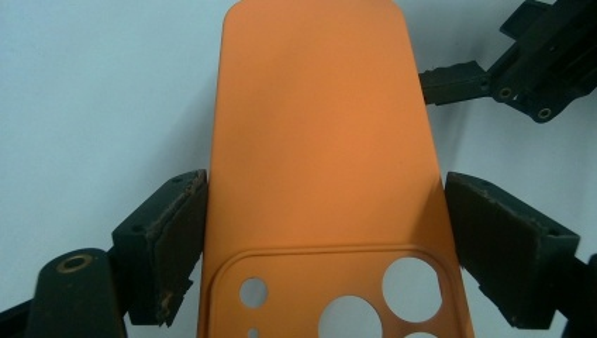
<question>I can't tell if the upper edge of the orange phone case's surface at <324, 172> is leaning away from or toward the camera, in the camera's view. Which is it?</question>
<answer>away</answer>
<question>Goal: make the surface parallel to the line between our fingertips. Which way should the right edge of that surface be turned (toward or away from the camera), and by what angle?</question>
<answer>0°</answer>
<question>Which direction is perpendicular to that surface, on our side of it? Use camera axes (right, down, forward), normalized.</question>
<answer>[0.01, -0.38, -0.92]</answer>
